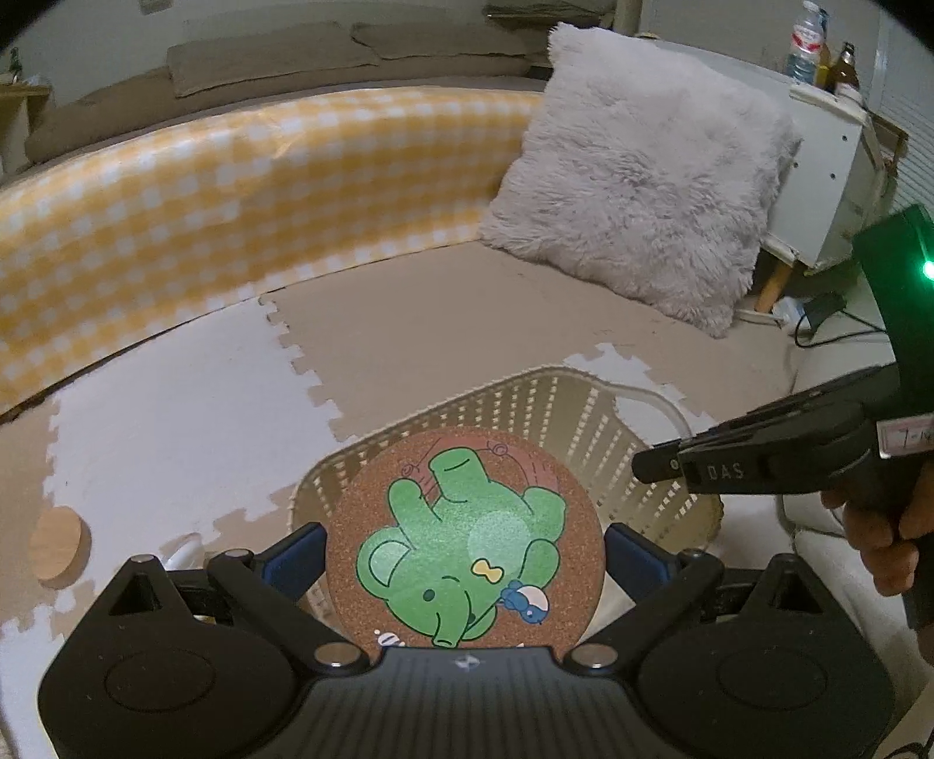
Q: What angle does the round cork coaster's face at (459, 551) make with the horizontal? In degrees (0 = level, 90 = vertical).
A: 15 degrees
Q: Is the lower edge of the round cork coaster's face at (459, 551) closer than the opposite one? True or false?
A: true
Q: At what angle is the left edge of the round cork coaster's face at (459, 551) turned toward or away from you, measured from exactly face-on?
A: 0 degrees
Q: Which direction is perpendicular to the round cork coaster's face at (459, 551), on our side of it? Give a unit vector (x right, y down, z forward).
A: [0.02, -0.56, -0.83]
